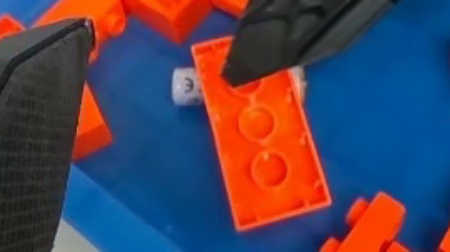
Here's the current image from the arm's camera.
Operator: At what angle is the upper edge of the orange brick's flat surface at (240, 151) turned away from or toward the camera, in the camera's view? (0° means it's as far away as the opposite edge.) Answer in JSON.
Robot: {"direction": "away", "degrees": 12}
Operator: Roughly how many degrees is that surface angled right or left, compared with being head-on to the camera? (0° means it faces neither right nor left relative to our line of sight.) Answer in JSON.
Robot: {"direction": "left", "degrees": 5}
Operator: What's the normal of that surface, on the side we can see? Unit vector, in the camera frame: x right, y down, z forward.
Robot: (-0.11, -0.25, -0.96)
